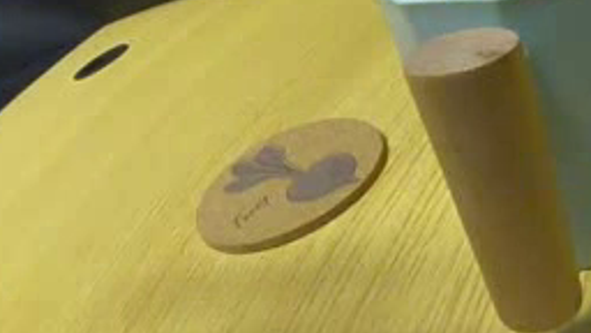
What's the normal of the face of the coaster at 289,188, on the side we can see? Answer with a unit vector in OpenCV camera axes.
(-0.45, -0.75, -0.49)
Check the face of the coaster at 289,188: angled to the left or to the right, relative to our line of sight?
to the left
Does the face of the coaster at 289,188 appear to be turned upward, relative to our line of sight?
yes
